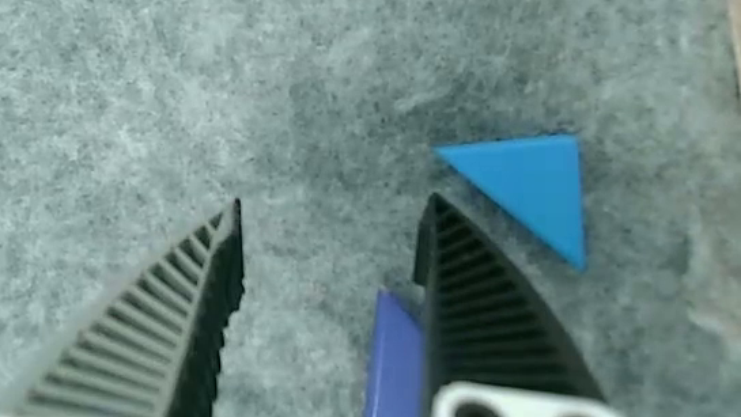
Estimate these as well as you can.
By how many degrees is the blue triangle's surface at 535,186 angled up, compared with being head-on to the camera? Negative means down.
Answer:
-8
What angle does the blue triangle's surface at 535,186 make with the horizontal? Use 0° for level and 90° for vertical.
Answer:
5°
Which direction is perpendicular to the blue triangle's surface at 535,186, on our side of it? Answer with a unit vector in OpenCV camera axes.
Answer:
x=-0.03, y=0.17, z=-0.99
